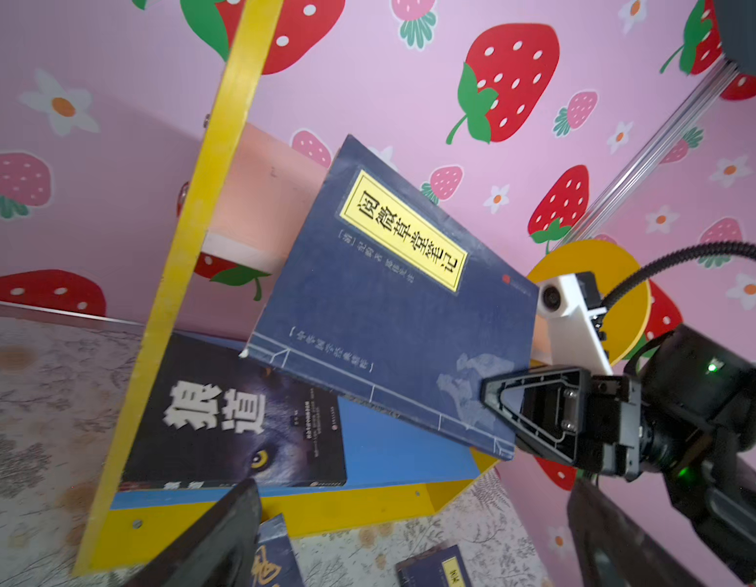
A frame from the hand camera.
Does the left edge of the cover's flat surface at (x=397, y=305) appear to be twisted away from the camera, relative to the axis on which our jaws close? no
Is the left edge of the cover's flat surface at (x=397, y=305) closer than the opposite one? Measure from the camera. yes
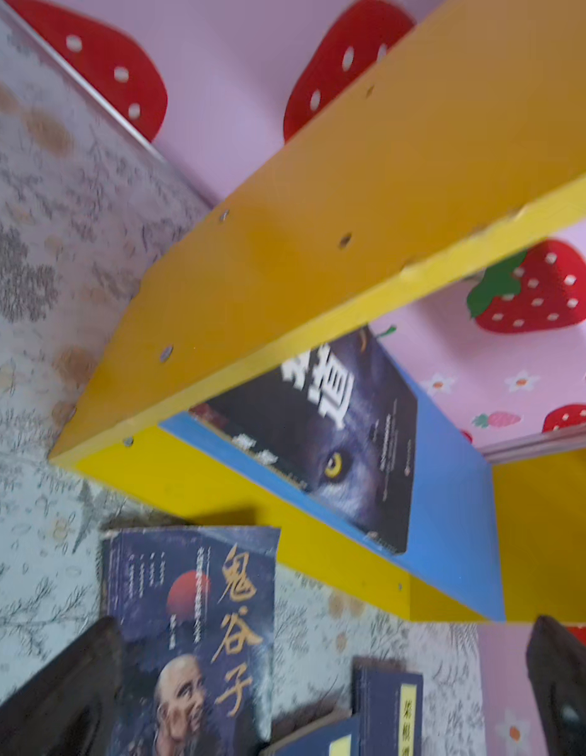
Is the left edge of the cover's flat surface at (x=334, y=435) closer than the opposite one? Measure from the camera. yes
